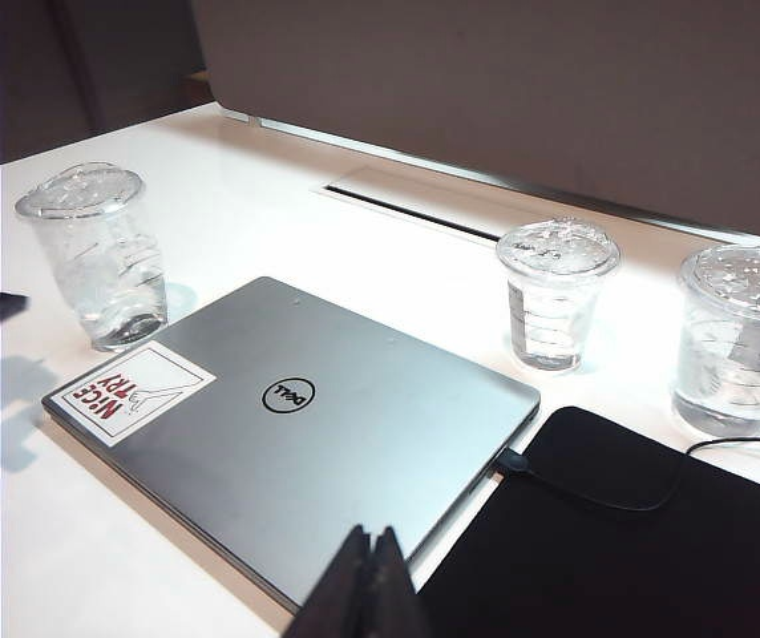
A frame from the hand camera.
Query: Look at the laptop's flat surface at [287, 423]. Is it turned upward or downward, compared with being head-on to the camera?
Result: Up.
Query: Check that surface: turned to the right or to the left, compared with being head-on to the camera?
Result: Left.
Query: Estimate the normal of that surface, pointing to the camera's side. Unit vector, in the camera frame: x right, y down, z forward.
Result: x=-0.08, y=-0.81, z=-0.58
